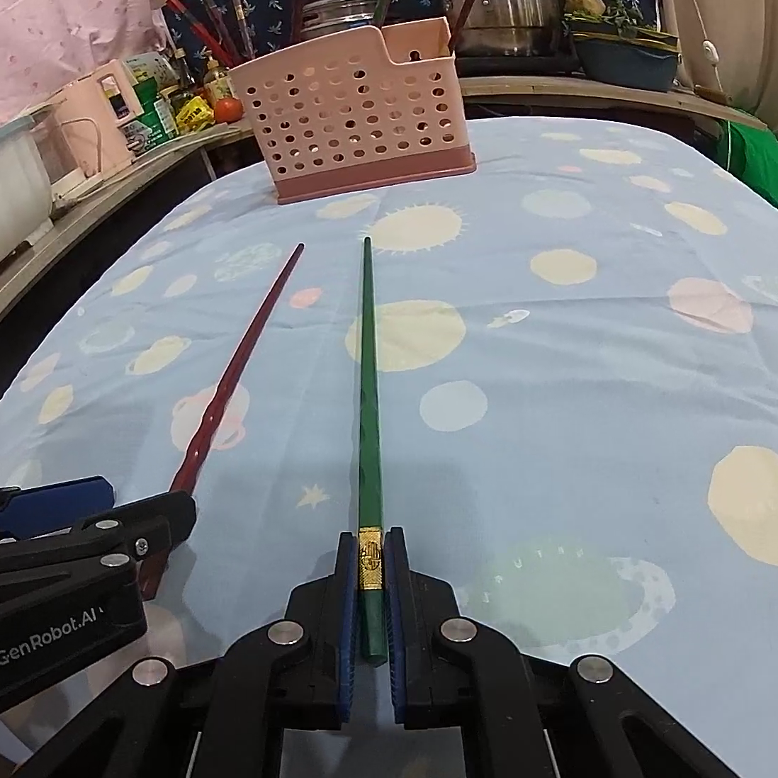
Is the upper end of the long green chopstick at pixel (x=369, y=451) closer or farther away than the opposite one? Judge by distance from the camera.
Farther away.
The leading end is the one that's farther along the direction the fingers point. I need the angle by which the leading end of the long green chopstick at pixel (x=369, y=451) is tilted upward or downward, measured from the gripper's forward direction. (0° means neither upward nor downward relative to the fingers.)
Up by 34 deg.
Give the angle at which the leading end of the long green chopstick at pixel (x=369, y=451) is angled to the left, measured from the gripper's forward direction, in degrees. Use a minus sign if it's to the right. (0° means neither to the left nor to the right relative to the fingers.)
1
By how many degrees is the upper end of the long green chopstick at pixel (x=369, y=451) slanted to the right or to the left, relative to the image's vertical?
Left by 1 deg.
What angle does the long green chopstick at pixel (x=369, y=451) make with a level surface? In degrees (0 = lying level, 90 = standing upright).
2 deg.
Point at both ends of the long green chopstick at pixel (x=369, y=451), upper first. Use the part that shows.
(x=367, y=237) and (x=372, y=665)
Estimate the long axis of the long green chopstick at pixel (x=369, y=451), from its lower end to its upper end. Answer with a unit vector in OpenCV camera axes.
x=-0.04, y=-0.67, z=0.74
